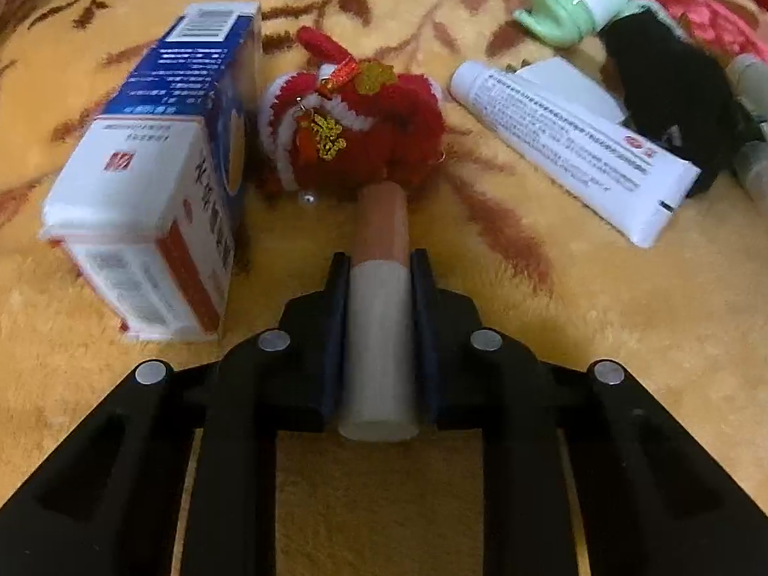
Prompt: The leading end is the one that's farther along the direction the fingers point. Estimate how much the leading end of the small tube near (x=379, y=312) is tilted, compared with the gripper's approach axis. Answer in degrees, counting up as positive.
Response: 22

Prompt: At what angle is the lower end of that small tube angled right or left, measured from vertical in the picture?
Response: 0°

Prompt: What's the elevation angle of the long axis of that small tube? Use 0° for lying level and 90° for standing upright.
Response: 10°

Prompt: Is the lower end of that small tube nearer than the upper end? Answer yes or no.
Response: yes

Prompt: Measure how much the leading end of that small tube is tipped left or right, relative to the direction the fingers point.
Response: 1° right

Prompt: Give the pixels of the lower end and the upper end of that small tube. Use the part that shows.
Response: (x=378, y=441) and (x=380, y=182)

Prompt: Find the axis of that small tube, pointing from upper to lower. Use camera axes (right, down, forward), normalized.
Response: (0.00, 0.81, -0.58)

